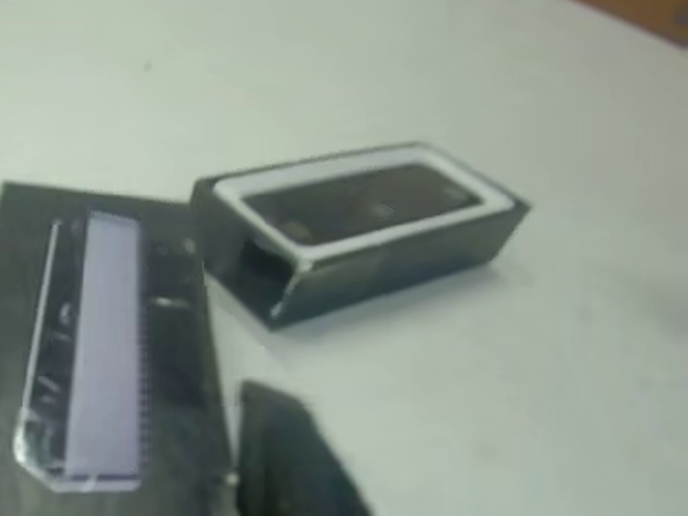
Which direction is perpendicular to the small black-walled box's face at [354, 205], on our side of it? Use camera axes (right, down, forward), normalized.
(0.40, -0.79, -0.45)

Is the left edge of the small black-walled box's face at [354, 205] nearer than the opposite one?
yes

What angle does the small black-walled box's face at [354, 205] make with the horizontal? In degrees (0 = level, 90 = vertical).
1°

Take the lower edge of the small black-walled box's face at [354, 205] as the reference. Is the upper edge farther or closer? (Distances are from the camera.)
farther

